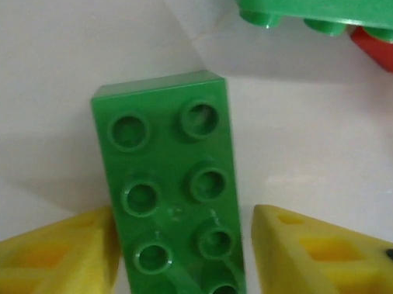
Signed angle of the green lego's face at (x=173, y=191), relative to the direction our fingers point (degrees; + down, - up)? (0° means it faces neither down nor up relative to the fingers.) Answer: -12
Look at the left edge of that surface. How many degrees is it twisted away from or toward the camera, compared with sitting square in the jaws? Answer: 7° toward the camera
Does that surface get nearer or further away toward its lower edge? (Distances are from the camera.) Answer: further away
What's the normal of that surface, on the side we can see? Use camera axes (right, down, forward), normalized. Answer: [0.15, 0.35, -0.92]
